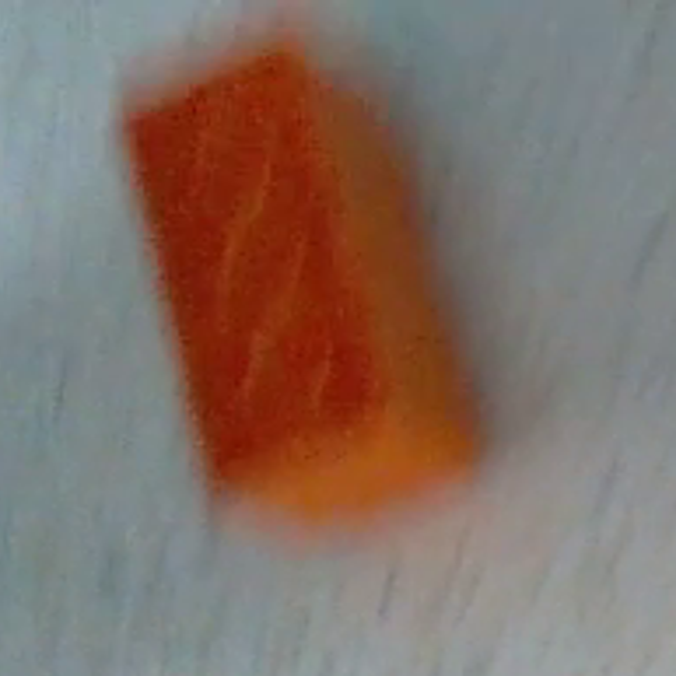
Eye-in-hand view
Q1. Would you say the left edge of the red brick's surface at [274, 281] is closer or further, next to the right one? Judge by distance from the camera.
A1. further

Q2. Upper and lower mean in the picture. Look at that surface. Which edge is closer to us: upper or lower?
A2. the lower edge

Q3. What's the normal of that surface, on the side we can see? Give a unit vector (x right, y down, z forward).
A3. x=-0.60, y=-0.34, z=-0.72

